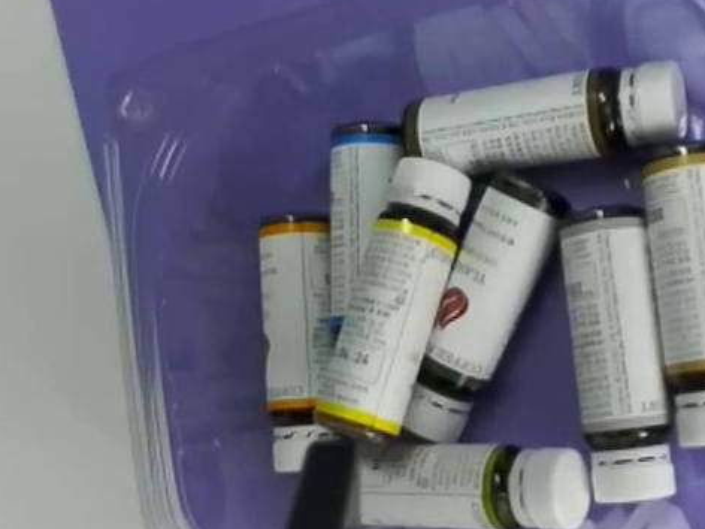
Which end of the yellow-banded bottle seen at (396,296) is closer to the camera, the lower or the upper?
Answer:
The lower end.
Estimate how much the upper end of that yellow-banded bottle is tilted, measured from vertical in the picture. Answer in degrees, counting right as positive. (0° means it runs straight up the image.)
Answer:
17
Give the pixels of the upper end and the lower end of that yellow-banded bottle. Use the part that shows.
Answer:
(437,161) and (355,430)
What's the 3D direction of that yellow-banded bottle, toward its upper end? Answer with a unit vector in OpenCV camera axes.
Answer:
[0.30, -0.94, 0.18]
